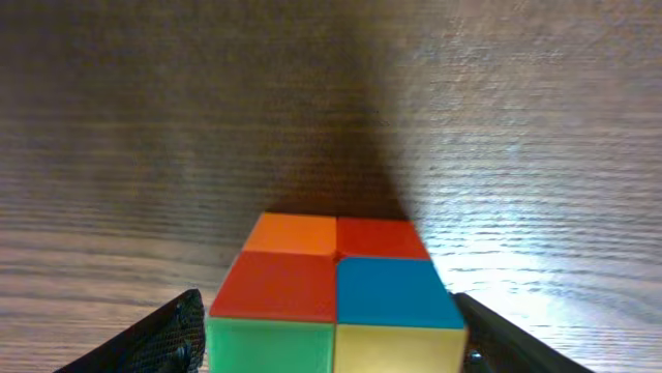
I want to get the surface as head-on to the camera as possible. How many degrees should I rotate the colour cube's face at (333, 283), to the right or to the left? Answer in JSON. {"turn": "left", "degrees": 8}
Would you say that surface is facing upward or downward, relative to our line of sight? up
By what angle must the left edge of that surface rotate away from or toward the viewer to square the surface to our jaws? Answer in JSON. {"turn": "away", "degrees": 4}
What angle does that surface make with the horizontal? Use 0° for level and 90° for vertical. 88 degrees
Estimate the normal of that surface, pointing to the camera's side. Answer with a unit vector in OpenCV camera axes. (0.07, -0.94, -0.32)
